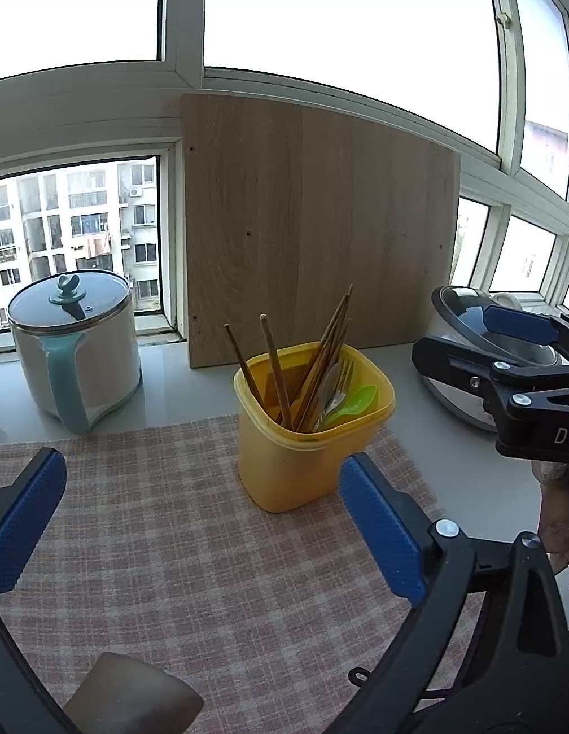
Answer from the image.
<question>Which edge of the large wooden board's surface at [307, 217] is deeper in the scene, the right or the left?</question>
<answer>right</answer>
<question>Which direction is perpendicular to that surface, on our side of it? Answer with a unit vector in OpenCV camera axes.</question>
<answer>x=0.40, y=0.47, z=-0.79</answer>
